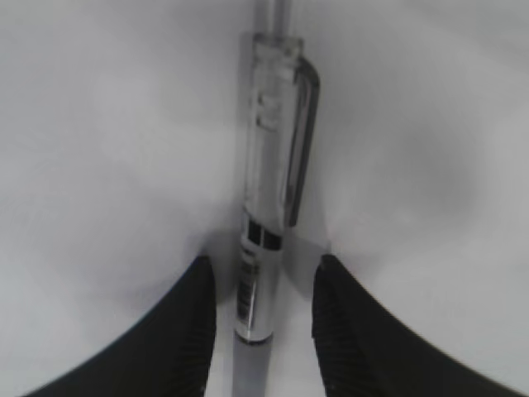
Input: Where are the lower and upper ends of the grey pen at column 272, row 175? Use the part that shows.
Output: column 252, row 345 and column 293, row 1
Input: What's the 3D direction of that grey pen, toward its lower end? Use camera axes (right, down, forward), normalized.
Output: (-0.10, 0.91, 0.39)
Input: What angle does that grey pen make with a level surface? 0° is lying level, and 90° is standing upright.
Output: 5 degrees
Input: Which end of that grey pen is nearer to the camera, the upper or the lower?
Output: upper
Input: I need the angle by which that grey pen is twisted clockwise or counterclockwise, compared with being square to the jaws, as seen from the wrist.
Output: clockwise by 6 degrees
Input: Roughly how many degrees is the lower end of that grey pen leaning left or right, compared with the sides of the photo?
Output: left by 7 degrees
